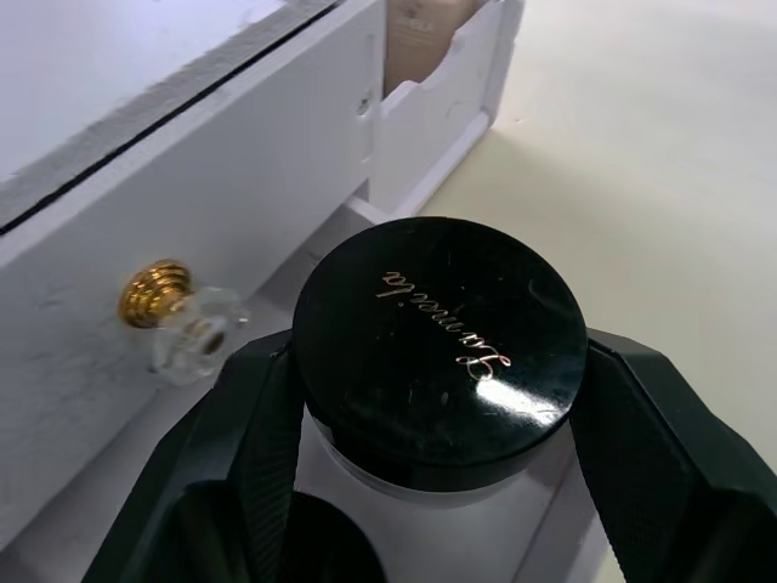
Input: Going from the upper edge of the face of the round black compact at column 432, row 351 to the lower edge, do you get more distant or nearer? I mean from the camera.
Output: Nearer
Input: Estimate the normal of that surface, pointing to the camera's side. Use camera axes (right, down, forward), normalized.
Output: (-0.02, -0.57, -0.82)
